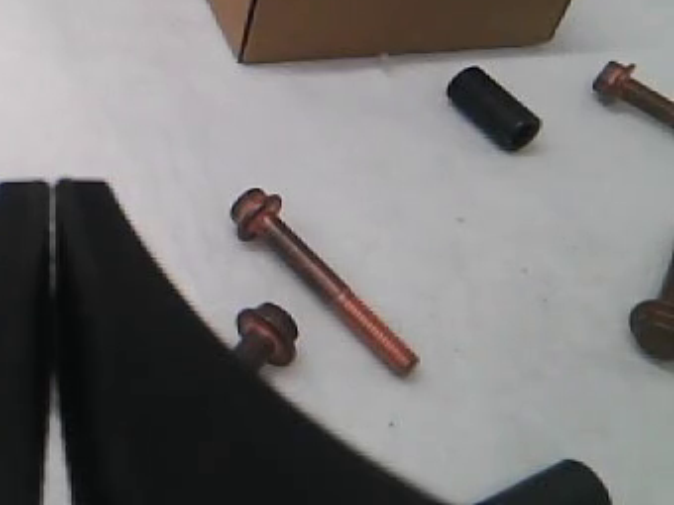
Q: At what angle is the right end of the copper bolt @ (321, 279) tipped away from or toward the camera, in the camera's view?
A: Toward by 13 deg
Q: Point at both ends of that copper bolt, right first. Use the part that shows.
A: (411, 369) and (239, 197)
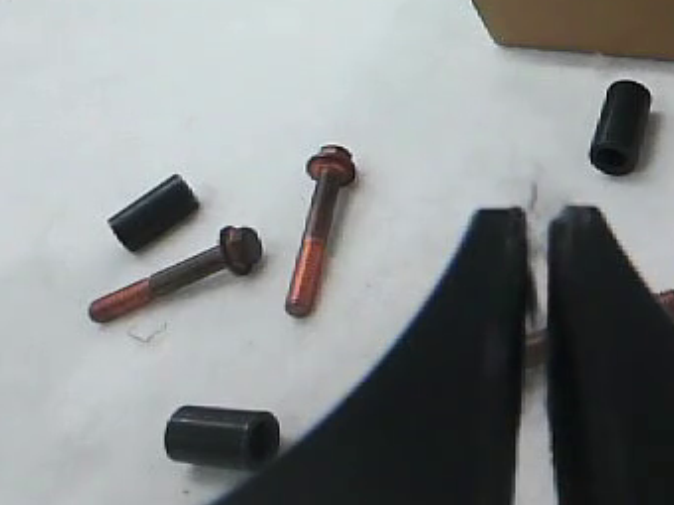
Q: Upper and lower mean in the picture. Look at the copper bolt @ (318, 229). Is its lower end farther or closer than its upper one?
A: Closer
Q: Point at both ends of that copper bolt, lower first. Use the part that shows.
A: (299, 316) and (337, 145)
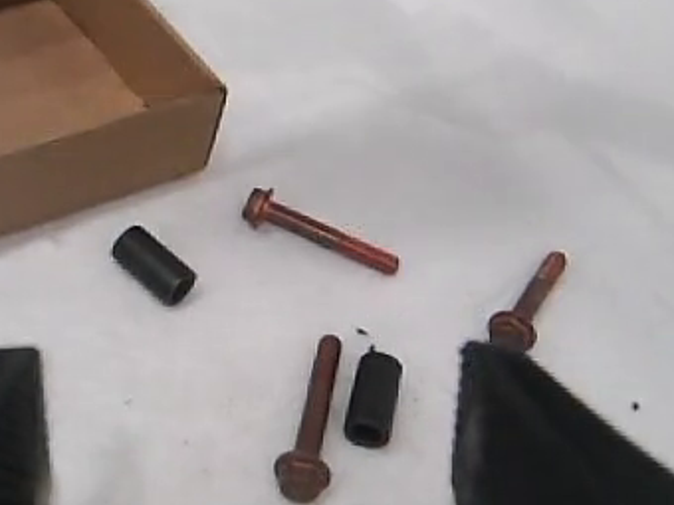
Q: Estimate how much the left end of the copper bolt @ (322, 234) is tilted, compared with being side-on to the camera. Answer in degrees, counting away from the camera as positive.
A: -2
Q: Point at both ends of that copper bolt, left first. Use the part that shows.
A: (247, 200) and (398, 268)
